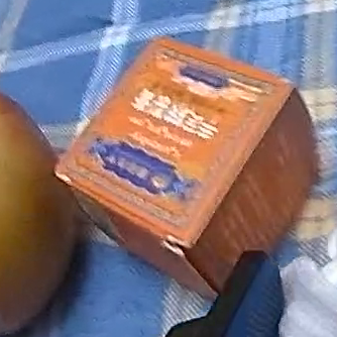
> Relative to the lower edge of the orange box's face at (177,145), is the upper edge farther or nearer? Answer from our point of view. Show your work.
Normal (right, down, forward): [-0.33, -0.50, -0.80]
Result: Farther.
